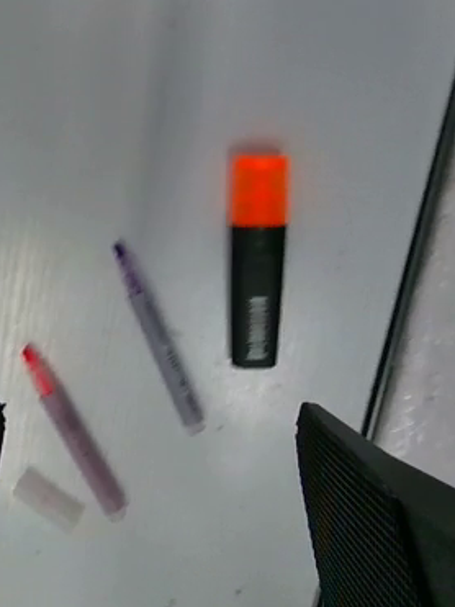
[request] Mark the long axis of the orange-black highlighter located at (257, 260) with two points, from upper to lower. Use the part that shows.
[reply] (261, 149) and (253, 367)
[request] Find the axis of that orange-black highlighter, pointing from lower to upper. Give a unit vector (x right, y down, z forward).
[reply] x=0.02, y=-0.98, z=-0.21
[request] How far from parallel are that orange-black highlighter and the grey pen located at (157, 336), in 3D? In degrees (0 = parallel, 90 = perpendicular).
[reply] 23 degrees
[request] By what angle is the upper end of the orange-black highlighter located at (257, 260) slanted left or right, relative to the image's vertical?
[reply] 2 degrees right
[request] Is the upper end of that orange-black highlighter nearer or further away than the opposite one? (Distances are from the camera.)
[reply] nearer
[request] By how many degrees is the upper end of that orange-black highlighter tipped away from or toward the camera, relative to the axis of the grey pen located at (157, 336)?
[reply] 1 degree away from the camera
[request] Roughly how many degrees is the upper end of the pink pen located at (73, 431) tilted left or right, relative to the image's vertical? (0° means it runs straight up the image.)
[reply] 30 degrees left
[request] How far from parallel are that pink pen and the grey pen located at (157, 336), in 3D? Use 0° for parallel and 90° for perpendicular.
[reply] 5 degrees
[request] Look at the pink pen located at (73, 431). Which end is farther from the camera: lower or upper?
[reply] the lower end
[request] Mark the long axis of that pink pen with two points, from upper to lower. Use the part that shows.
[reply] (25, 347) and (122, 516)
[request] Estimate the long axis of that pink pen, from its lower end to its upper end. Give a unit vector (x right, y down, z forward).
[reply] x=-0.40, y=-0.88, z=-0.27
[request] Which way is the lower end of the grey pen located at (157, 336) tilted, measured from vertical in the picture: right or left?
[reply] right
